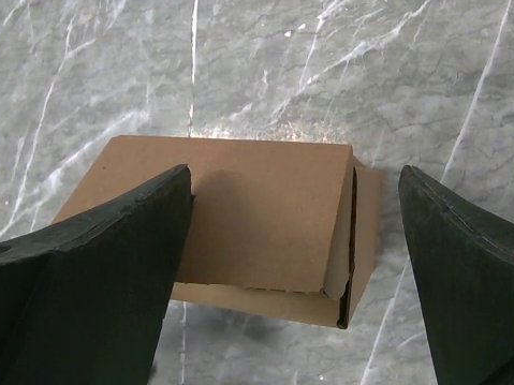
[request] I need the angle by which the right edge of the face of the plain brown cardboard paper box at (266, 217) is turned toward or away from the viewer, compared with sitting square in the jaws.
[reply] toward the viewer by 12°
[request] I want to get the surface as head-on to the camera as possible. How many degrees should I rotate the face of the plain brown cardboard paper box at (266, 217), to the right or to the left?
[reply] turn it to the right by 20°
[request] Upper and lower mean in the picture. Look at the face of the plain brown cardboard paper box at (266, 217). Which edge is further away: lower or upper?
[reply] the upper edge
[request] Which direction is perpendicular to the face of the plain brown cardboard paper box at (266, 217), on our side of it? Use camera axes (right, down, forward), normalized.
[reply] [-0.32, -0.48, -0.82]
